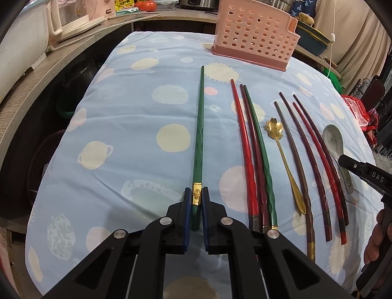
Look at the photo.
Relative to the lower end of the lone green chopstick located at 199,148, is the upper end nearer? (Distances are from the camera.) No
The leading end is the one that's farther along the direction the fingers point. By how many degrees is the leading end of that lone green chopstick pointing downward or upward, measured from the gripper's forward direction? Upward by 43°
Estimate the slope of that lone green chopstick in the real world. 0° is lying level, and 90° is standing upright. 2°
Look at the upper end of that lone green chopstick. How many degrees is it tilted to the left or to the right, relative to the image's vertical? To the right by 2°
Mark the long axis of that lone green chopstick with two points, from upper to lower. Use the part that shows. 202,65 and 195,230
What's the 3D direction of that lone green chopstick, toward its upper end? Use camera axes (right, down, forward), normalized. (0.04, -0.84, 0.55)
